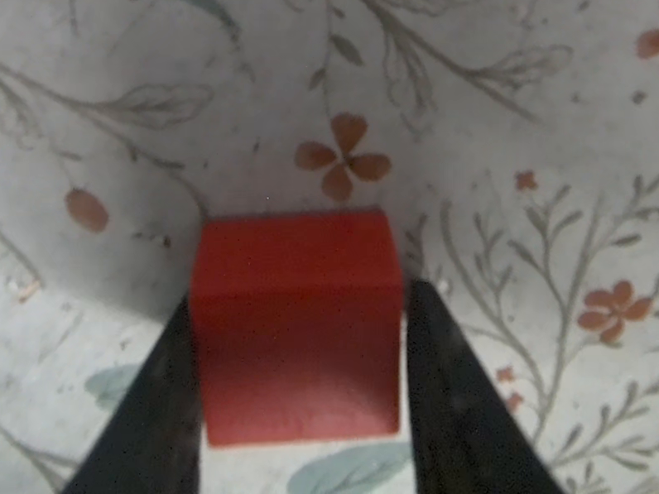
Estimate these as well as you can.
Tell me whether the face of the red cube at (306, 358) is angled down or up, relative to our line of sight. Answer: down
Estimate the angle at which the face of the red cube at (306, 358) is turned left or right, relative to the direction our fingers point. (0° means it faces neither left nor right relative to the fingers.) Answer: 1° right
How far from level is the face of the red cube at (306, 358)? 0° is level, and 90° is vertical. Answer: 2°
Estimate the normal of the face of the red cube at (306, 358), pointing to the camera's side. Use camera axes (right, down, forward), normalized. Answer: [0.05, 0.62, -0.78]
